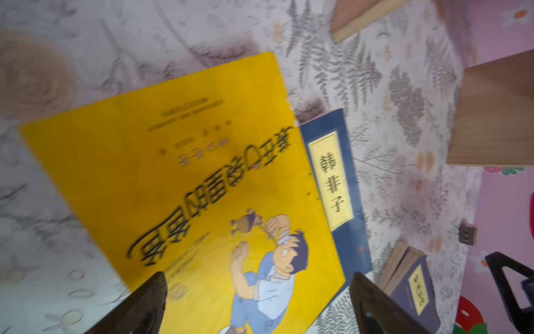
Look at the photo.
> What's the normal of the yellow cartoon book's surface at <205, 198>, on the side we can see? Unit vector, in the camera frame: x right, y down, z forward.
x=0.51, y=0.05, z=-0.86
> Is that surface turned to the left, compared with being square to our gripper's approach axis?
No
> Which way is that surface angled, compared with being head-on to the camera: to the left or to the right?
To the right
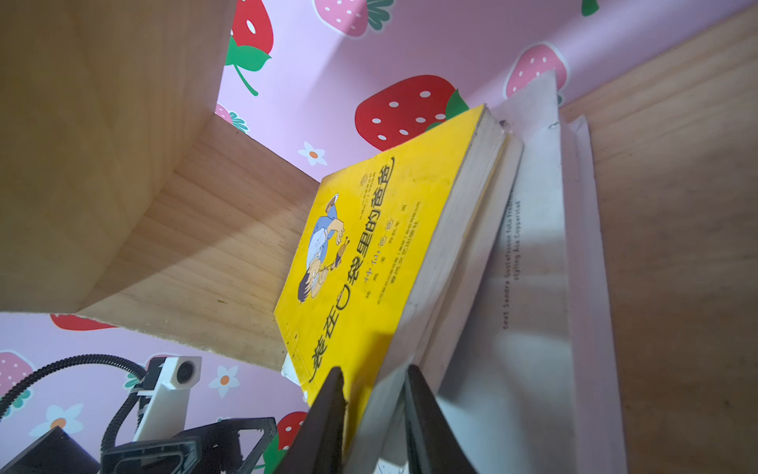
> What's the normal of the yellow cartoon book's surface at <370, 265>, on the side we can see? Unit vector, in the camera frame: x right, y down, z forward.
x=-0.78, y=-0.44, z=-0.45
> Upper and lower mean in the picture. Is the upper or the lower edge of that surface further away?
The upper edge
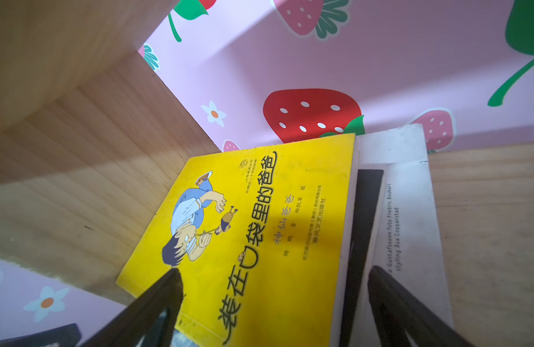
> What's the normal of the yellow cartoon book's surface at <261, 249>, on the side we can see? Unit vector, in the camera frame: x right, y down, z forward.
x=-0.50, y=-0.56, z=-0.66
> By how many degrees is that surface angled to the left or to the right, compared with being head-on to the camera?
To the left by 33°
